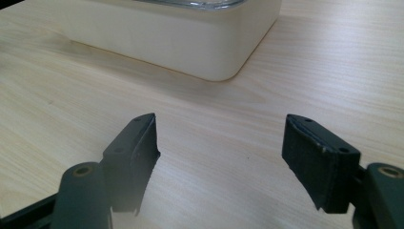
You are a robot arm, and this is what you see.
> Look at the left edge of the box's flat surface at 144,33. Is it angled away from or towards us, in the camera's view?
away from us
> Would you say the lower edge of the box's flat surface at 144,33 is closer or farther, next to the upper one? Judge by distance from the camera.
farther
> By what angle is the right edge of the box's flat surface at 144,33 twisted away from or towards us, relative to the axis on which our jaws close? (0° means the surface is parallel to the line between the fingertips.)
29° towards us
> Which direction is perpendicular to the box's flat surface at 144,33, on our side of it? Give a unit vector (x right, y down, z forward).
[-0.49, 0.71, -0.51]
